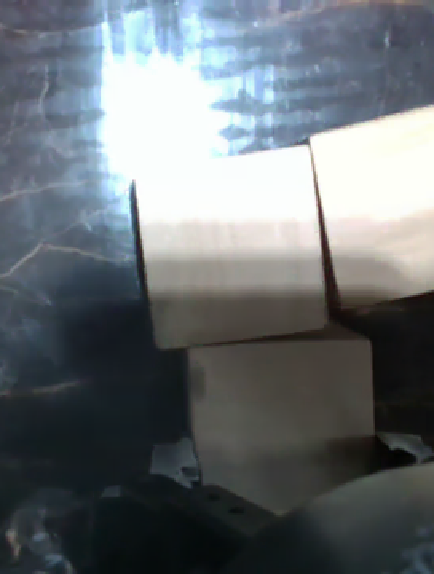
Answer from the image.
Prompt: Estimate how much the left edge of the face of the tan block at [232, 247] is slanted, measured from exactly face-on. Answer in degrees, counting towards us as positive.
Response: 7

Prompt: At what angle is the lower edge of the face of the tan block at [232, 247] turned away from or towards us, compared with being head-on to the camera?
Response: 4 degrees away

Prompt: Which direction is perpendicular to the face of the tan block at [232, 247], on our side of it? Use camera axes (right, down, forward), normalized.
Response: x=0.11, y=0.12, z=-0.99

